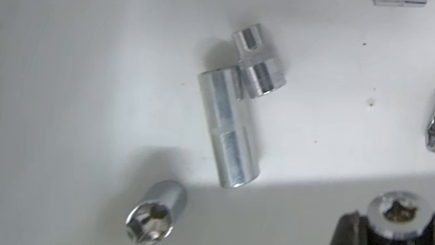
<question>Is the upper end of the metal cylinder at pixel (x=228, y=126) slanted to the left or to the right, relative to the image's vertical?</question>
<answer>To the left</answer>
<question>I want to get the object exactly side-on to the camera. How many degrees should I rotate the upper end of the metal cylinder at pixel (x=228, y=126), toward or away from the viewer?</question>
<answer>Turn it away from the viewer by 11°</answer>
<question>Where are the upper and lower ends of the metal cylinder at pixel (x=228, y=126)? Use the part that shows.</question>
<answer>(x=217, y=69) and (x=241, y=185)</answer>
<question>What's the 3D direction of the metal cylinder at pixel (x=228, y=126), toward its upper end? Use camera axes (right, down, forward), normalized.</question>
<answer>x=-0.24, y=-0.95, z=-0.18</answer>
